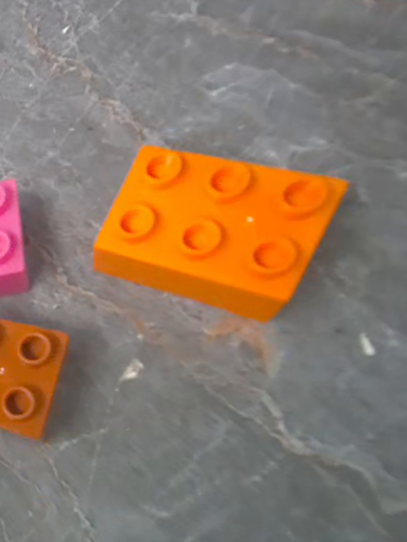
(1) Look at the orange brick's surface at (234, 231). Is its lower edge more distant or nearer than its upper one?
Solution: nearer
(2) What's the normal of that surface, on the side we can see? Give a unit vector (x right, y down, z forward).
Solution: x=0.12, y=-0.35, z=-0.93
